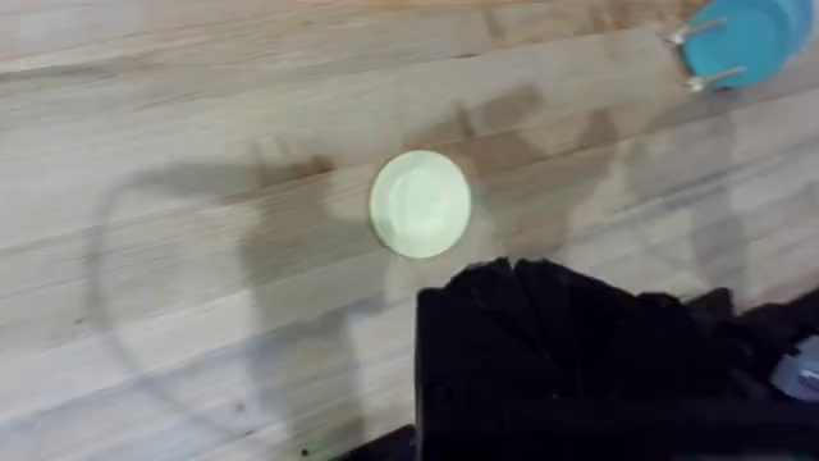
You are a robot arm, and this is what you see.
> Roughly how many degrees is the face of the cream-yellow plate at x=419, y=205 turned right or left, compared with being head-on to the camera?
right by 20°
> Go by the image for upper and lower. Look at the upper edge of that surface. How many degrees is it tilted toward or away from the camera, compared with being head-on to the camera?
toward by 1°
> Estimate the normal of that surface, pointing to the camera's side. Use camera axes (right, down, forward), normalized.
[0.32, 0.06, -0.95]
